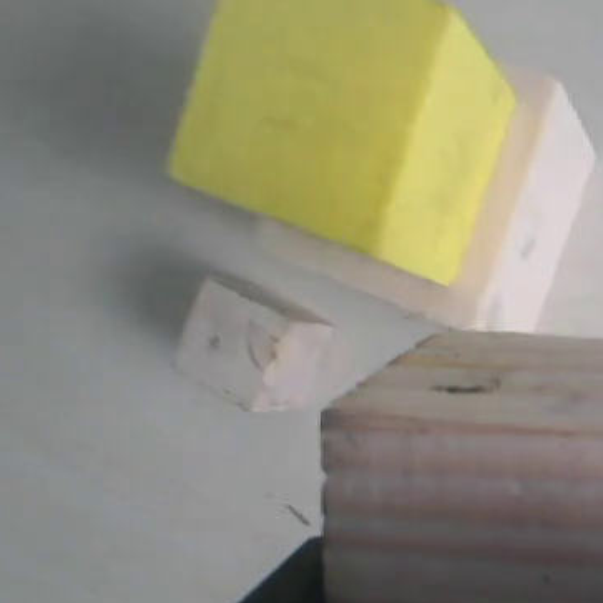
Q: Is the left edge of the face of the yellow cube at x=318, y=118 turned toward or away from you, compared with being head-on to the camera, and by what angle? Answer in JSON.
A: {"direction": "away", "degrees": 27}
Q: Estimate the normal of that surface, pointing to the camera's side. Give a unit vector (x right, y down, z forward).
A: [-0.47, -0.05, -0.88]
